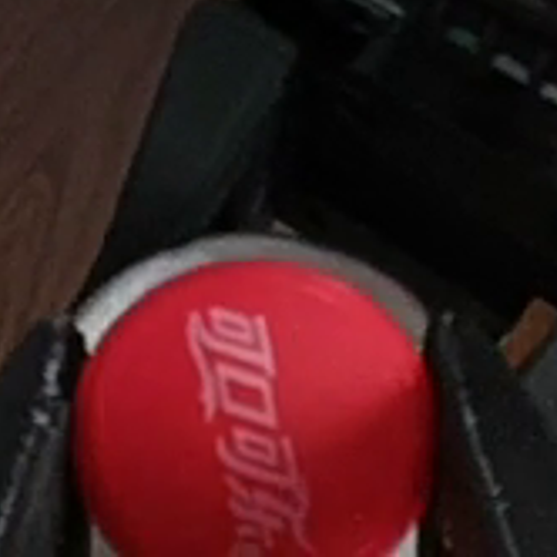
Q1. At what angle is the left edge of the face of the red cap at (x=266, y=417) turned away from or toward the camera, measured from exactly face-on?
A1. 2° toward.

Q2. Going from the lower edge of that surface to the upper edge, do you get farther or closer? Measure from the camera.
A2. Closer.

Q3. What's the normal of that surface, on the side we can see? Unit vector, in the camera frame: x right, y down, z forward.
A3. x=0.05, y=0.08, z=-1.00

